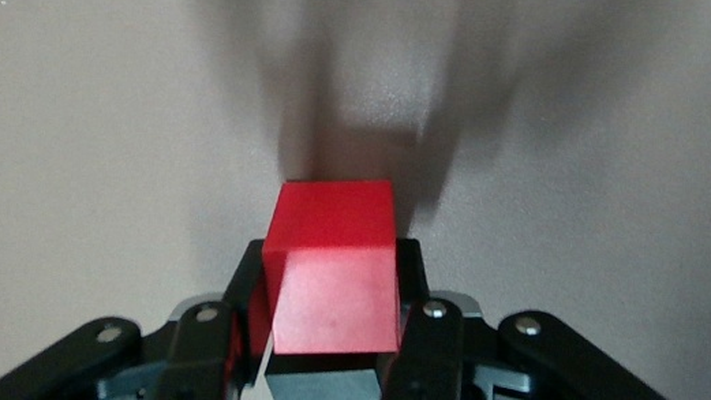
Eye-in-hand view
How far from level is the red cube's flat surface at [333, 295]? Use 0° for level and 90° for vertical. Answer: 13°
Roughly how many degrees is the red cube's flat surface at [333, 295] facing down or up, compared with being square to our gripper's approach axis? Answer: down by 2°
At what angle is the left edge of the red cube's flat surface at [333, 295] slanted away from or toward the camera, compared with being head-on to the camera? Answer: away by 7°
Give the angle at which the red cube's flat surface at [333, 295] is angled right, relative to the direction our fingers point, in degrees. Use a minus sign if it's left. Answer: -3
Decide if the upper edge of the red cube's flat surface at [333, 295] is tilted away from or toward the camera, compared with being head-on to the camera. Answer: toward
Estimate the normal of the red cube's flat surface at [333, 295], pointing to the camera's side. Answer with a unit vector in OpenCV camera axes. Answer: [-0.07, 0.38, -0.92]
